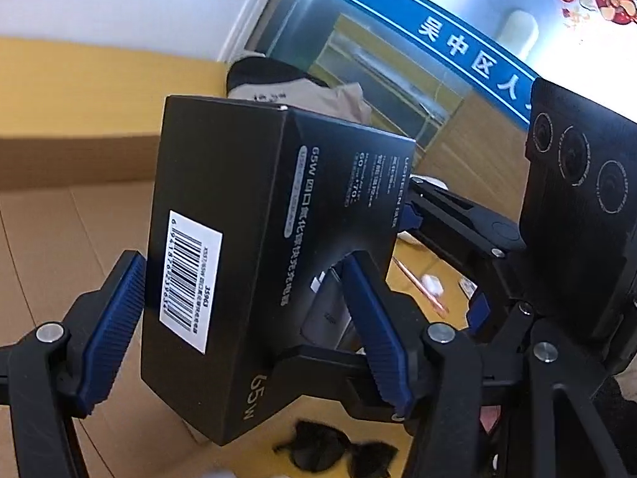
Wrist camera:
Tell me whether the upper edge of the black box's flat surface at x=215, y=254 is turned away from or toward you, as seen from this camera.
toward
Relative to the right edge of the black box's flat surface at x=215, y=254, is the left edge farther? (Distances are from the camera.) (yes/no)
yes
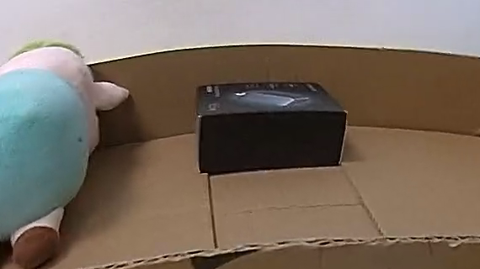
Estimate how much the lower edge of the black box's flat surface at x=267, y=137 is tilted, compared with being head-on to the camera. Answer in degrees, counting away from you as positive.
15
